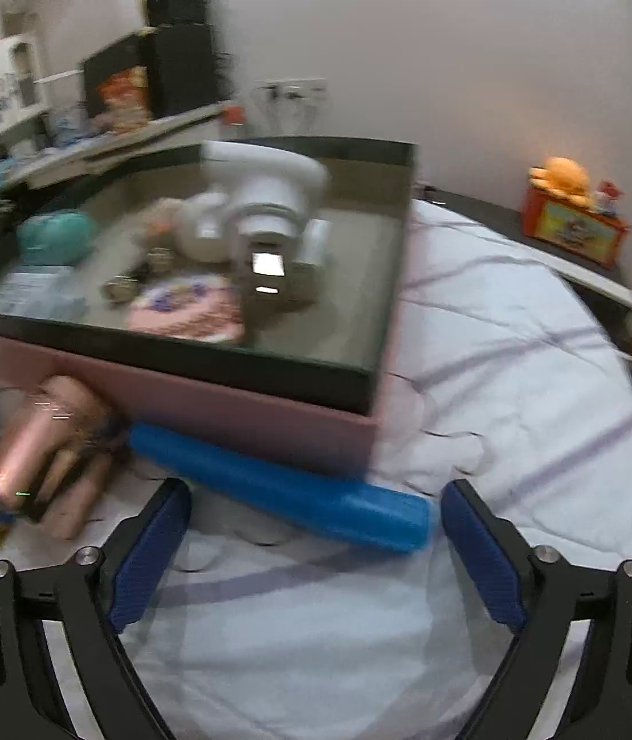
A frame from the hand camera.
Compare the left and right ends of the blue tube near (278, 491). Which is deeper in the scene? Left
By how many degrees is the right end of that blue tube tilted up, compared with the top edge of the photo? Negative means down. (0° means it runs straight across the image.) -18
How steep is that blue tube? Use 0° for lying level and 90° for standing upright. 0°
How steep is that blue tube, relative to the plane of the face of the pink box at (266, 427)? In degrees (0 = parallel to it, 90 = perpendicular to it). 1°
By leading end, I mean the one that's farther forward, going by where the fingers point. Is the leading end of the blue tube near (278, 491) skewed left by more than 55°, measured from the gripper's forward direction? Yes
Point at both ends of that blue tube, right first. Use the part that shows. (432, 533) and (129, 434)
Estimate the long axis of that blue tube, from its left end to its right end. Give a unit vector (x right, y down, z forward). [0.95, 0.21, -0.25]
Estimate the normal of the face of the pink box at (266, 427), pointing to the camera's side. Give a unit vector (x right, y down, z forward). [-0.30, 0.71, -0.64]
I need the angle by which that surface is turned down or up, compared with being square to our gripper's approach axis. Down by 37°
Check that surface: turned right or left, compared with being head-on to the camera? Left
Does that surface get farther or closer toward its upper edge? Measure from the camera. Closer
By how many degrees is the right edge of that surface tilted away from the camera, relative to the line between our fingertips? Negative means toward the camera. -18
